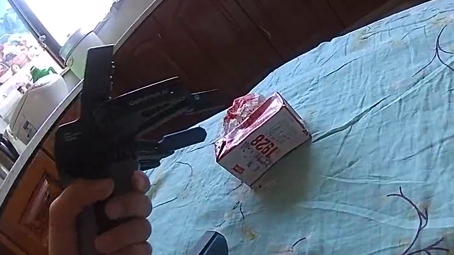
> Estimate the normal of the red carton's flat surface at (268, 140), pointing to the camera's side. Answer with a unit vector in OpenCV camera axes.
x=0.04, y=0.49, z=-0.87
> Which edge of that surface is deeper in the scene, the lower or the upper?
lower
